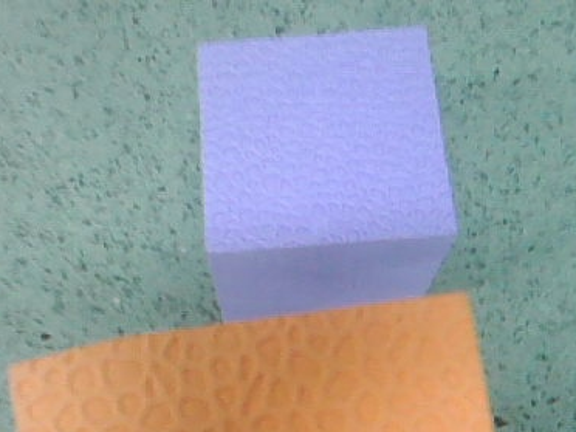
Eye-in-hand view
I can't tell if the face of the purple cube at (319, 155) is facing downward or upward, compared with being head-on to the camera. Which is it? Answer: Up
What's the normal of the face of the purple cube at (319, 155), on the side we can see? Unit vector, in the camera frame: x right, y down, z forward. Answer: x=0.00, y=-0.46, z=-0.89
